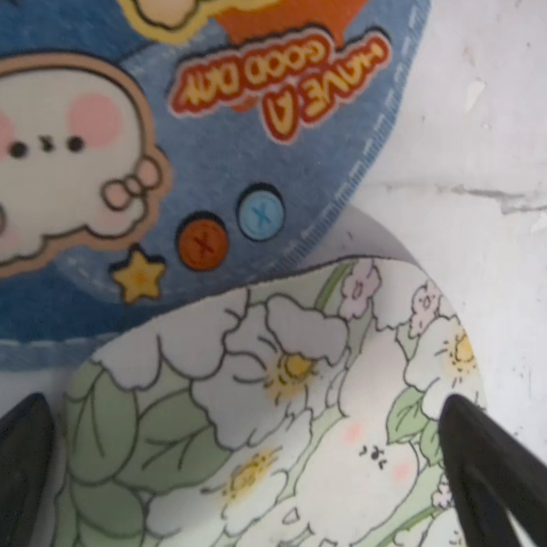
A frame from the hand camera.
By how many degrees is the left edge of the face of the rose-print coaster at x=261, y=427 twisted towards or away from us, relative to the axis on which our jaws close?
Towards by 20°.
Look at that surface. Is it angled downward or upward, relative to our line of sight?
Down.
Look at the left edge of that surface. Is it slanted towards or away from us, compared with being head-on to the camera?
Towards.
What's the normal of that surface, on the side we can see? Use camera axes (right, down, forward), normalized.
(0.39, 0.31, -0.87)
